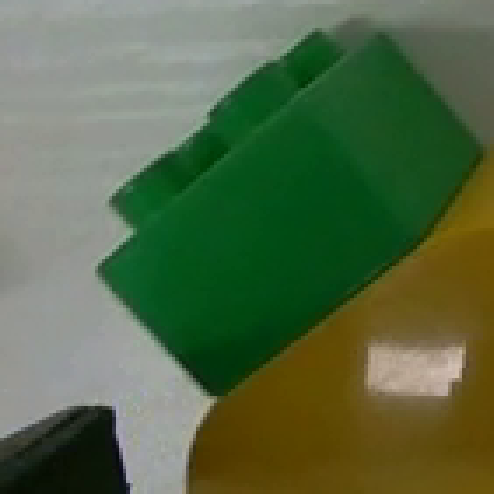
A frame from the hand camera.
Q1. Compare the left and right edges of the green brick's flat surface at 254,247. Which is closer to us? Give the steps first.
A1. Normal (right, down, forward): (-0.36, 0.34, -0.87)
Result: Right.

